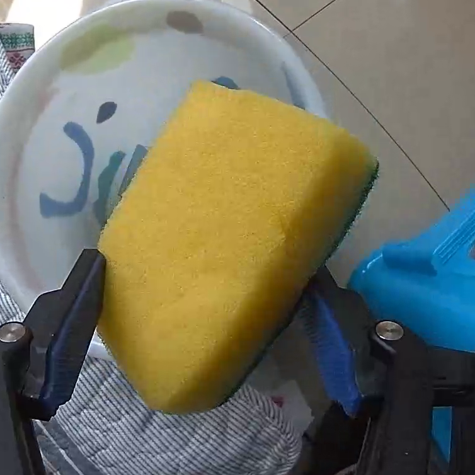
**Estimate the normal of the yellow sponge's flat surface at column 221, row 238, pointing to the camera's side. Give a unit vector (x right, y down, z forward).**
(-0.46, -0.20, -0.87)

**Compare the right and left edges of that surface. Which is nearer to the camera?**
right

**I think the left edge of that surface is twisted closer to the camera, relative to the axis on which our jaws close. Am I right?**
no

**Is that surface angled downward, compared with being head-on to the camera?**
no

